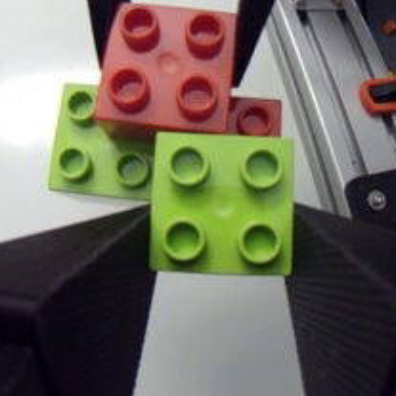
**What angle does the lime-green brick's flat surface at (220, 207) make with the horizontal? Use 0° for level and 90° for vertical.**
16 degrees

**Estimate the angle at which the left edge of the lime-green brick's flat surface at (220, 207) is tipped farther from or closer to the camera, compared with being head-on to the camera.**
Closer to the camera by 4 degrees

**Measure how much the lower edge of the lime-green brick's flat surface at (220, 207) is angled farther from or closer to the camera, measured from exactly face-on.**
Closer to the camera by 3 degrees

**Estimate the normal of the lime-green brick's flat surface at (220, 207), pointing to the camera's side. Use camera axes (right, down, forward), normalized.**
x=0.01, y=-0.07, z=-1.00

